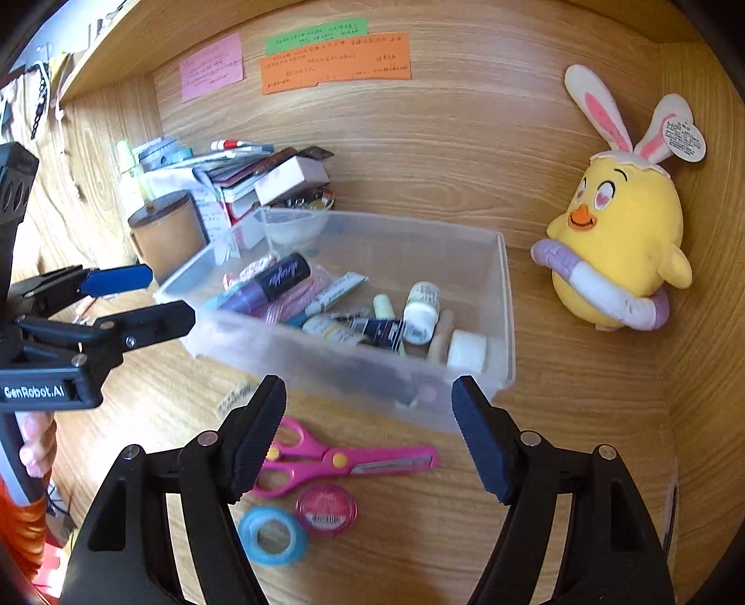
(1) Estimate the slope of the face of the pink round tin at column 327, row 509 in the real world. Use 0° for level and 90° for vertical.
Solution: 3°.
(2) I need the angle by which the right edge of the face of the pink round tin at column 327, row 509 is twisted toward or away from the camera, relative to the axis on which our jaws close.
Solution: 5° toward.
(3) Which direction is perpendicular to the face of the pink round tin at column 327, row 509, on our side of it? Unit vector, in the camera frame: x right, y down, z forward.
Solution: x=-0.06, y=-0.71, z=-0.70
